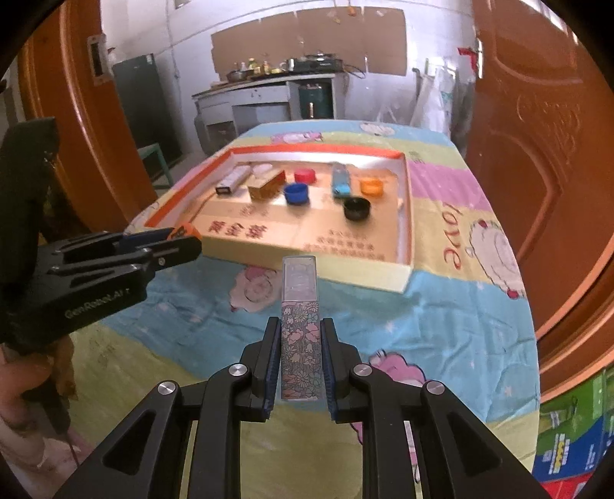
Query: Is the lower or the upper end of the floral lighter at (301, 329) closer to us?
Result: The lower end
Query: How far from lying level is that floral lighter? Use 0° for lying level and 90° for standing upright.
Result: 7 degrees
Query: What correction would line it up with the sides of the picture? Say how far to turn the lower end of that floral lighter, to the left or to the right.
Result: Turn it to the left by 1 degree
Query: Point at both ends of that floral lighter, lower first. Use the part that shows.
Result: (301, 402) and (300, 256)
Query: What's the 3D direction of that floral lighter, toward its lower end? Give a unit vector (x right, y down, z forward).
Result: (0.02, 0.78, -0.62)
